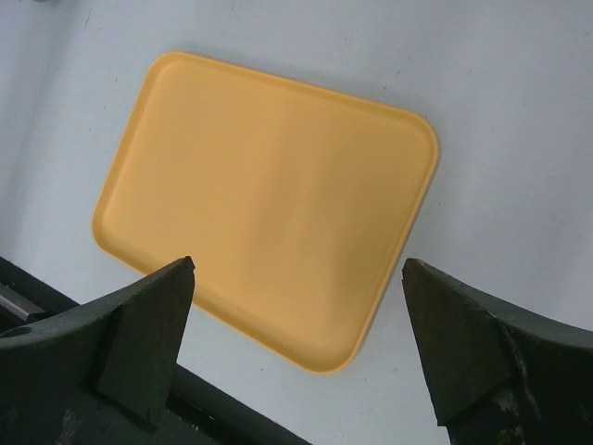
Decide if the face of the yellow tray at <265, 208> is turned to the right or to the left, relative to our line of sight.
To the left.
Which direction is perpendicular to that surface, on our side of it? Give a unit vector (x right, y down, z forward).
x=-0.35, y=-0.11, z=-0.93
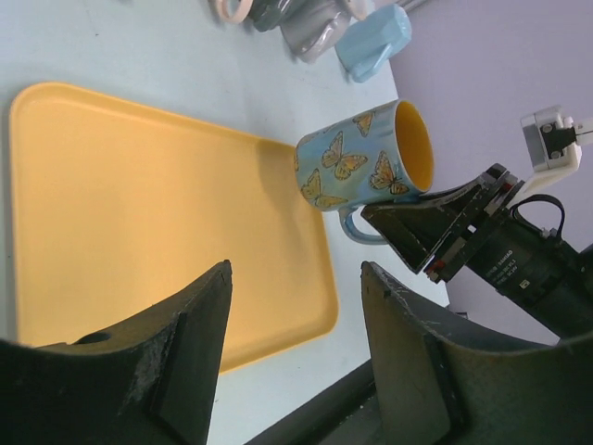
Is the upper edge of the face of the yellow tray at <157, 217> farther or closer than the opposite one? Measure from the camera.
Farther.
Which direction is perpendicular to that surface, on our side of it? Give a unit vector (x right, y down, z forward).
x=0.75, y=-0.23, z=-0.61
